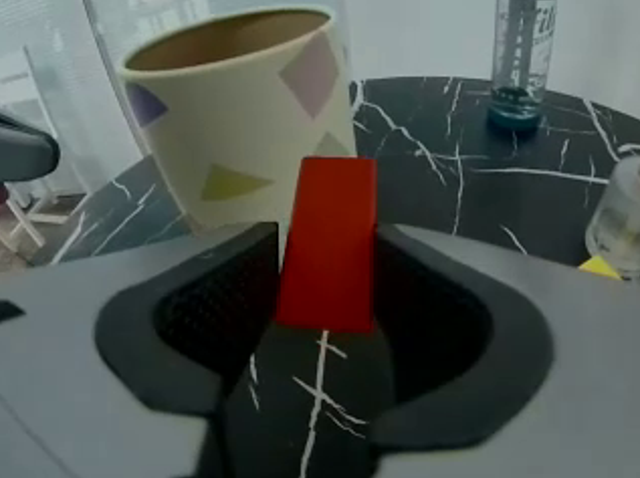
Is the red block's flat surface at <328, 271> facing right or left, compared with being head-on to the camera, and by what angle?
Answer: 1° left
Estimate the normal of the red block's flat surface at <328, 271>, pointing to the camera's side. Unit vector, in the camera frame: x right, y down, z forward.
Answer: (-0.05, -0.19, -0.98)
